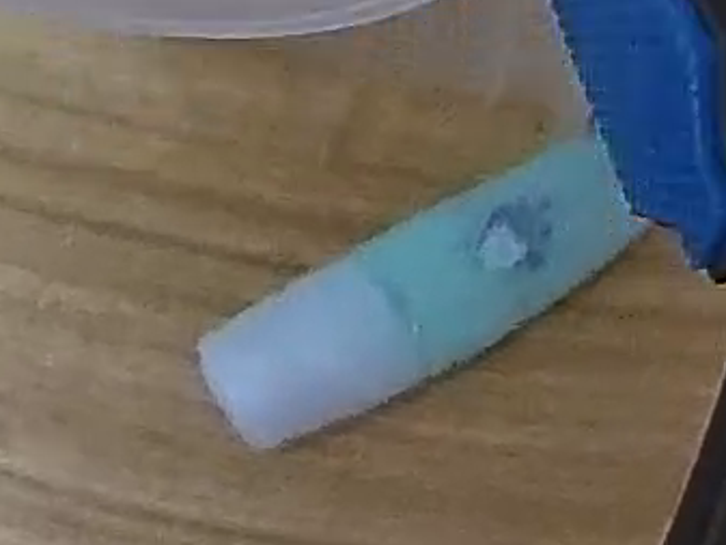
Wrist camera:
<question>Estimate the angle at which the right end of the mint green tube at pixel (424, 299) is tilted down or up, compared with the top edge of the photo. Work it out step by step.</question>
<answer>Ends: right (619, 175); left (220, 407)
Result: Up by 30°.</answer>
